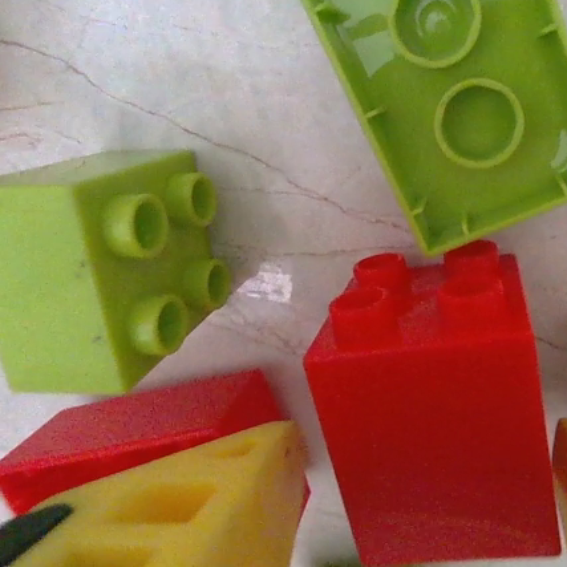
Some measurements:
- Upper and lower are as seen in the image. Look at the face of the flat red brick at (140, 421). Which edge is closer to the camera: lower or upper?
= the lower edge
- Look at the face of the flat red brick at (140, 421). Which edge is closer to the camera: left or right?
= the right edge
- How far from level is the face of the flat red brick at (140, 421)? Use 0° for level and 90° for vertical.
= 89 degrees
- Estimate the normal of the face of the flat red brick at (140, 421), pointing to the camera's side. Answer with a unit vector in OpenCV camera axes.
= x=-0.32, y=-0.91, z=-0.26
